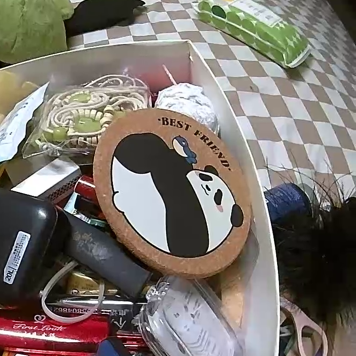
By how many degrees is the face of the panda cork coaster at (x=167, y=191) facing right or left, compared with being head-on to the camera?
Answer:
25 deg right
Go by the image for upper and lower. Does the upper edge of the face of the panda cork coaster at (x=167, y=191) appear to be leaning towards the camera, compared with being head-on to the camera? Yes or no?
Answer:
no
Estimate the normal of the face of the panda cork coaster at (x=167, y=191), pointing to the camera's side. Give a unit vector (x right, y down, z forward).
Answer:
x=0.42, y=-0.43, z=-0.80
